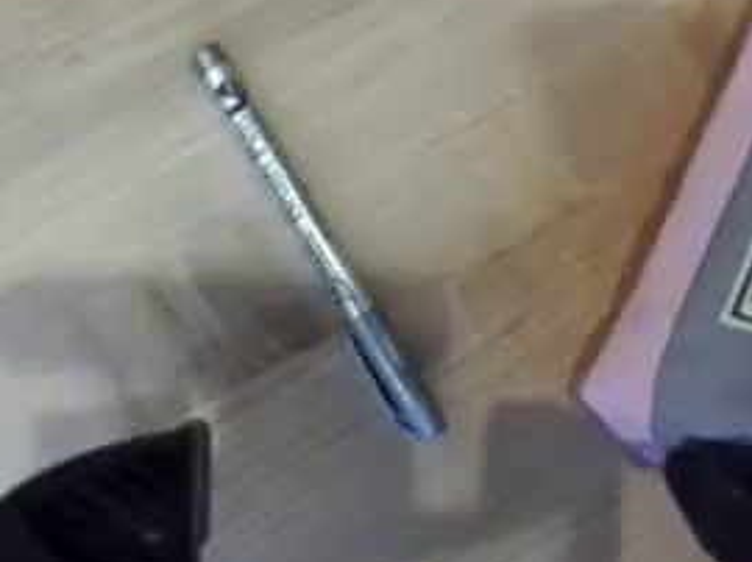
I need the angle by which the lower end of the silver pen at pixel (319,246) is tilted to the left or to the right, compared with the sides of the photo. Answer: To the right by 30°.
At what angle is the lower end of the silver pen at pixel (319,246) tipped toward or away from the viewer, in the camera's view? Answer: Toward the viewer by 5°.
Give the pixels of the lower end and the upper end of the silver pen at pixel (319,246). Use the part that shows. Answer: (432,439) and (203,46)
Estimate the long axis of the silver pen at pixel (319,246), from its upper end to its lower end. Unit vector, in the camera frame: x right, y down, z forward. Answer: x=0.51, y=0.86, z=-0.03
